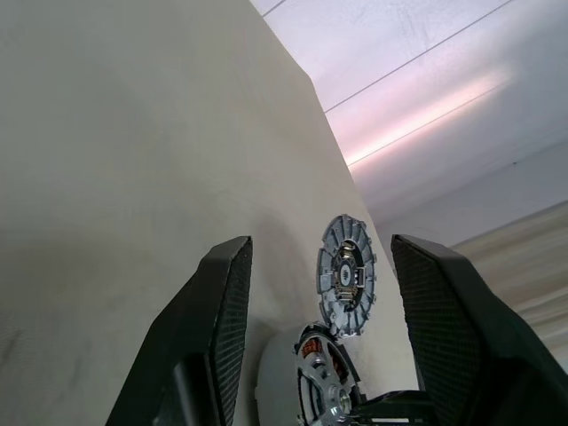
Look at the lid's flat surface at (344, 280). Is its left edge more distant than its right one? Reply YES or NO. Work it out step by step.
Normal (right, down, forward): (0.78, -0.10, -0.61)
Result: NO
